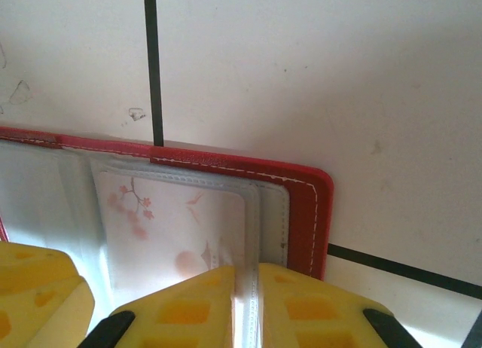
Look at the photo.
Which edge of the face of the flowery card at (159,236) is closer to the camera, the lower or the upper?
Upper.
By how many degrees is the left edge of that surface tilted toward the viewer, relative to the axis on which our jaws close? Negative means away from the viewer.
-22
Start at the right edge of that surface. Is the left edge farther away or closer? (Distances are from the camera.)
Farther away.
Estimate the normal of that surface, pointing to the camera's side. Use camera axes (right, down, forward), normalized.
[-0.38, 0.35, -0.86]
